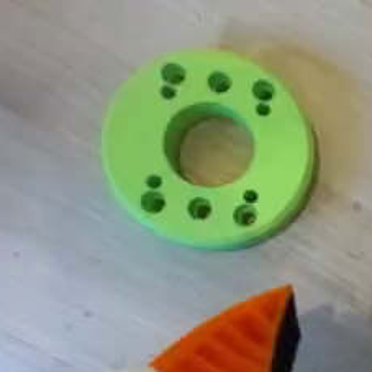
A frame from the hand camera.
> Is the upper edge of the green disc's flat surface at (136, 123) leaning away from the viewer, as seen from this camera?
yes
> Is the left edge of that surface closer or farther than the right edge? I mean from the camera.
farther
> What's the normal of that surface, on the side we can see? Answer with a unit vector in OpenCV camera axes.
[-0.22, -0.23, -0.95]
